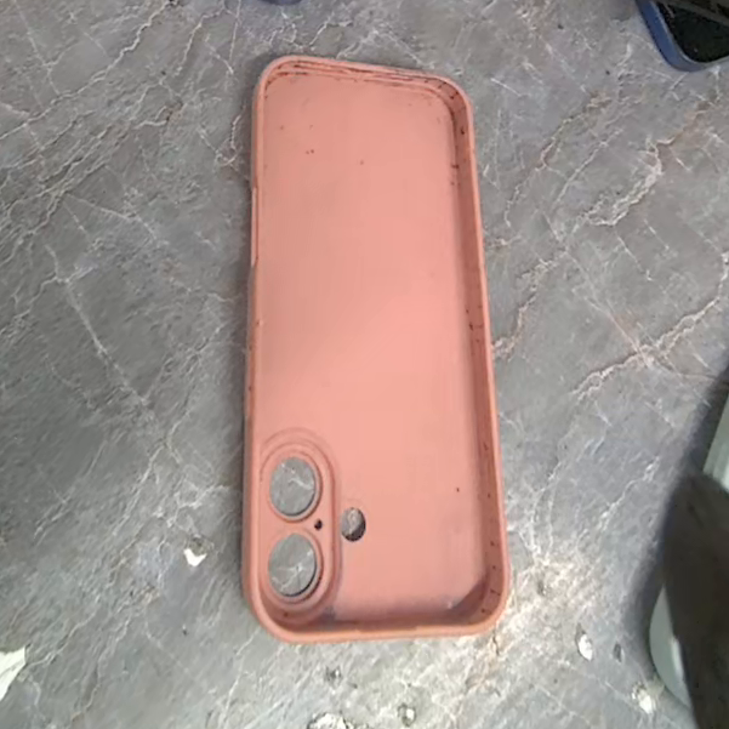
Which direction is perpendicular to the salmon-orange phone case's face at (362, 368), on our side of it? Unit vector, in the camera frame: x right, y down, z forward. x=0.35, y=-0.06, z=-0.93
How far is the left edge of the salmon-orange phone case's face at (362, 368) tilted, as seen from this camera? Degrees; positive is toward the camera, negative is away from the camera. 20
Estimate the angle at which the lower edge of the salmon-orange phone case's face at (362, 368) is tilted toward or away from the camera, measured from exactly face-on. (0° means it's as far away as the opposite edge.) 4° toward.
